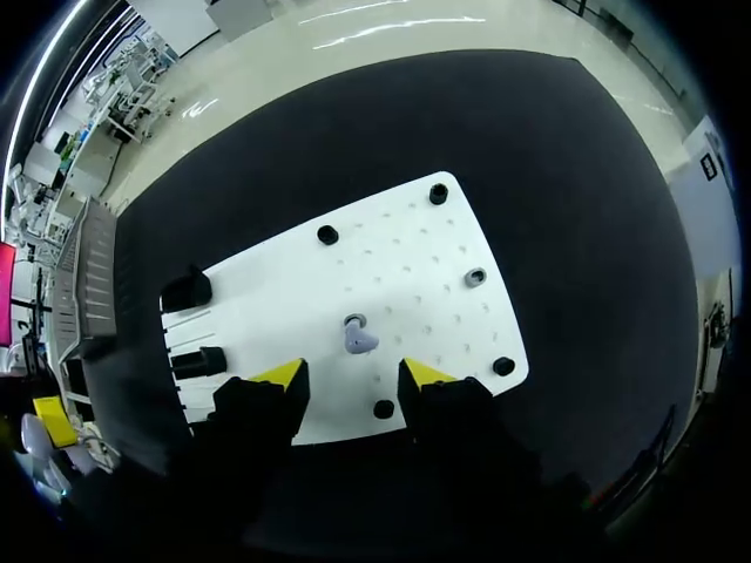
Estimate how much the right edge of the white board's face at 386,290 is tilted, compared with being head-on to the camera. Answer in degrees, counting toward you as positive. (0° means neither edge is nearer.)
5
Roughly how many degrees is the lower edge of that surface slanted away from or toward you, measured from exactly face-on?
7° toward me
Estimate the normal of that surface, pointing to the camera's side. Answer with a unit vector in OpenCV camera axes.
(-0.13, -0.16, -0.98)
